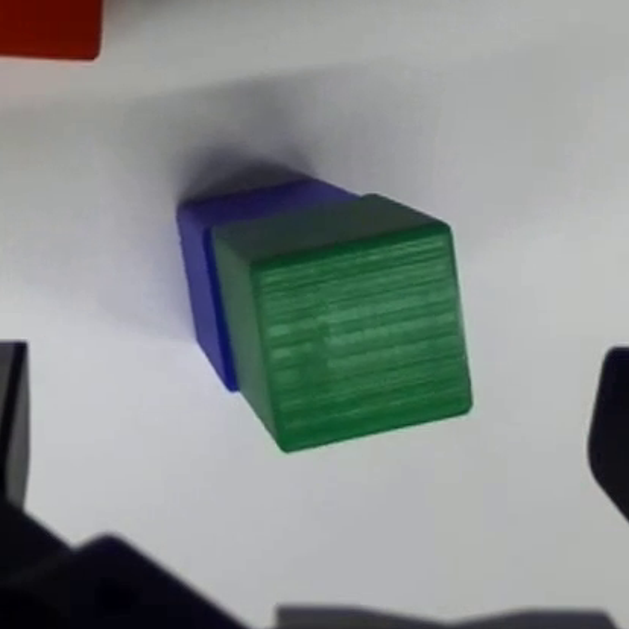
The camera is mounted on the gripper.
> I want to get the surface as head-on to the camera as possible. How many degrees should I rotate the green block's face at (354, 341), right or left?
Turn it 19° left.
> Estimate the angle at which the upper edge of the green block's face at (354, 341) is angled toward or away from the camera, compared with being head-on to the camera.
17° toward.
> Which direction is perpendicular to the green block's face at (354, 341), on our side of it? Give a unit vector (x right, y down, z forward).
(0.28, 0.26, -0.92)
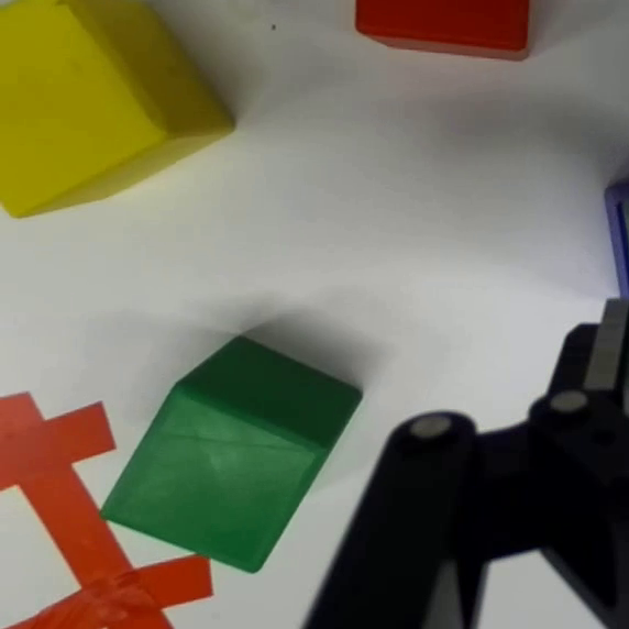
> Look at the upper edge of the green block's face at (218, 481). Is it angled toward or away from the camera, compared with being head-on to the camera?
Toward.
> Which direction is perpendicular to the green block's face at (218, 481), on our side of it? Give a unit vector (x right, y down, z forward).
(-0.23, 0.24, -0.94)
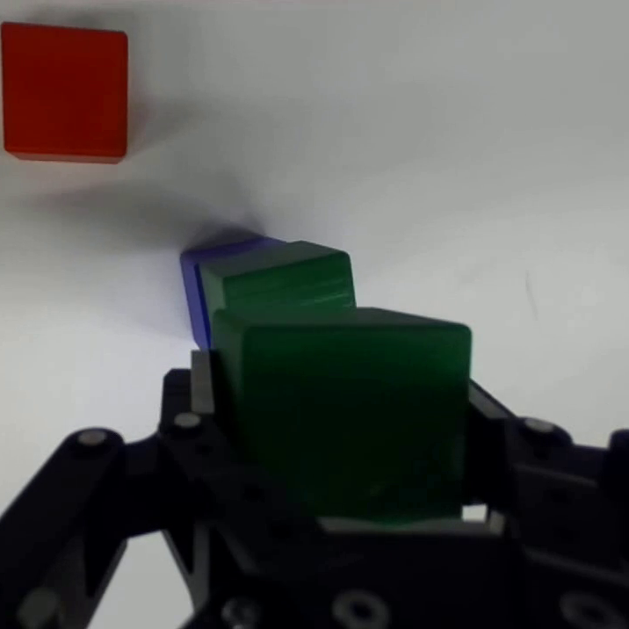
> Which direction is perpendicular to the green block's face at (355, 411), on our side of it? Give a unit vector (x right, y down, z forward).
(0.27, 0.08, -0.96)
